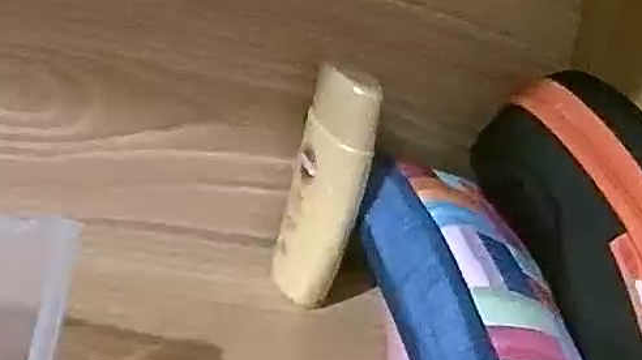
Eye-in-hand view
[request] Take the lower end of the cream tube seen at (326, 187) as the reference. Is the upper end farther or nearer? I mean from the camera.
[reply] Nearer
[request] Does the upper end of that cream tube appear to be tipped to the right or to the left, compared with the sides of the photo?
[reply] Right
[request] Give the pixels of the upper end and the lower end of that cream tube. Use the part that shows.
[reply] (350, 67) and (293, 305)
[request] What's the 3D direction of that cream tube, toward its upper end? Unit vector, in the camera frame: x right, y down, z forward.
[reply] x=0.26, y=-0.88, z=-0.40
